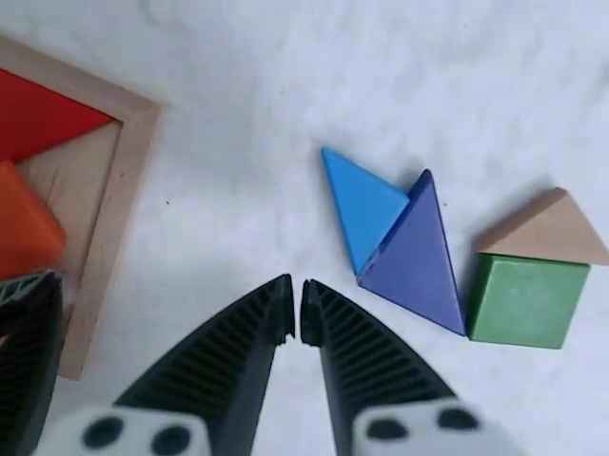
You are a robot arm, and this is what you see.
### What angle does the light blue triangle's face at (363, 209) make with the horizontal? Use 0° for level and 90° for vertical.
0 deg

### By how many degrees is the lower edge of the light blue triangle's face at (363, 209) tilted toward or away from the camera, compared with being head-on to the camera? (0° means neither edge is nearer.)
17 deg away

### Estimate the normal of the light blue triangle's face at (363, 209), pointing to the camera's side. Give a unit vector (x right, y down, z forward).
(-0.06, 0.34, -0.94)

